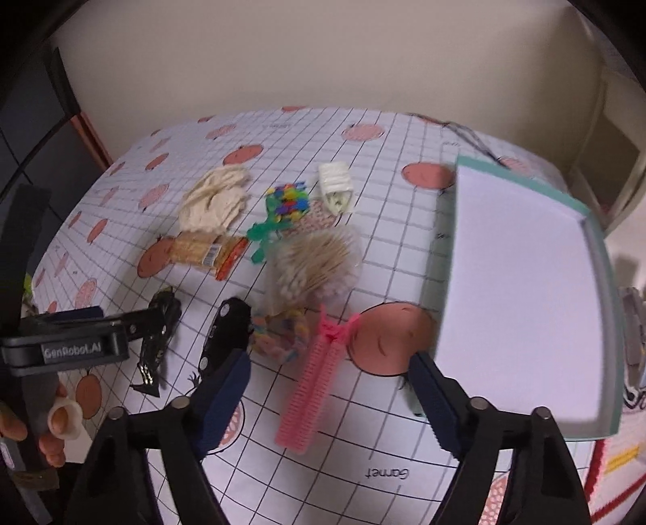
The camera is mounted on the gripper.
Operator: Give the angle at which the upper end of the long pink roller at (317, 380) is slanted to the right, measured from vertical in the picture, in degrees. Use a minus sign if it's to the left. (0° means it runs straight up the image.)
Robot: 21
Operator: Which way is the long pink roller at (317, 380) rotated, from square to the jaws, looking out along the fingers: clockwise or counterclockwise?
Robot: clockwise
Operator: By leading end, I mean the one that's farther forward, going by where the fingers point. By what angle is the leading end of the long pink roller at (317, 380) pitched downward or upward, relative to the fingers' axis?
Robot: upward by 48°
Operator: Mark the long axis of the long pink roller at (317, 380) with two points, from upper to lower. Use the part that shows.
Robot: (344, 308) and (288, 450)
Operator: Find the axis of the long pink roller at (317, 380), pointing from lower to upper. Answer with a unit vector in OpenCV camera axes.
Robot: [0.35, -0.80, 0.49]
